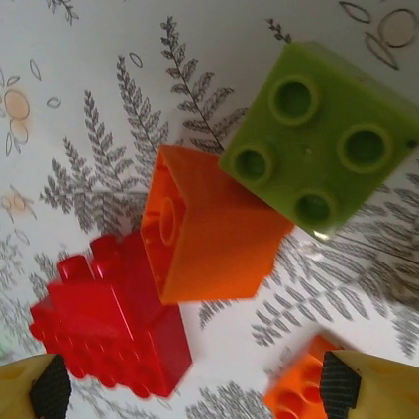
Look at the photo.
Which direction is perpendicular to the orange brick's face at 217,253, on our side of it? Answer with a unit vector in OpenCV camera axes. [0.33, 0.57, -0.76]
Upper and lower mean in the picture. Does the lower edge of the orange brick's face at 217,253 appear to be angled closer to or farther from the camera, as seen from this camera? farther from the camera
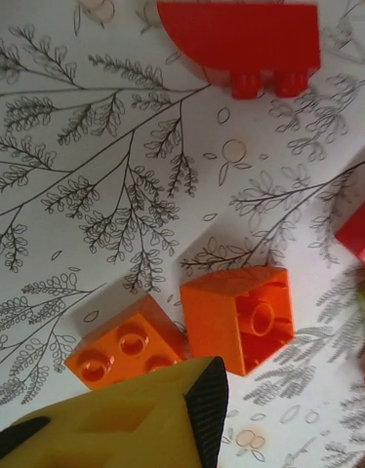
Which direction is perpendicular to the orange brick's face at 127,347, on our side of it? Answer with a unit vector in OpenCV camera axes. [-0.07, 0.19, -0.98]
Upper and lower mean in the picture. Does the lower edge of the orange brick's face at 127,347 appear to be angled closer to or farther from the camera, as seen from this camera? farther from the camera
